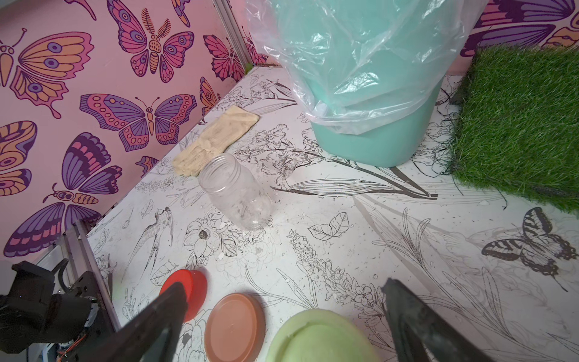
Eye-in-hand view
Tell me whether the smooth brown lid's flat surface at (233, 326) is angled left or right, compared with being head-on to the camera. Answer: left
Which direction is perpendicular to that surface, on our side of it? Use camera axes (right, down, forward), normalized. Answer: x=-0.31, y=-0.55, z=-0.78
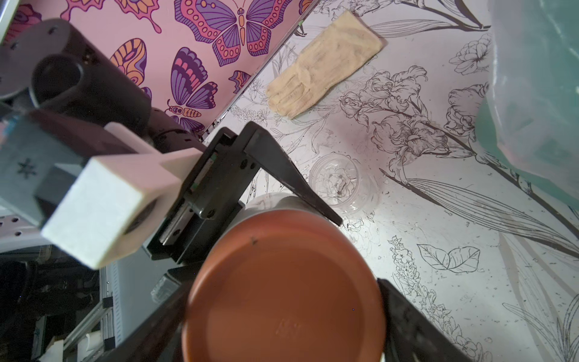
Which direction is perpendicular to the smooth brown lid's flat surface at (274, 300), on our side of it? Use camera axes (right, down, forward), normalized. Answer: x=0.07, y=0.06, z=-1.00
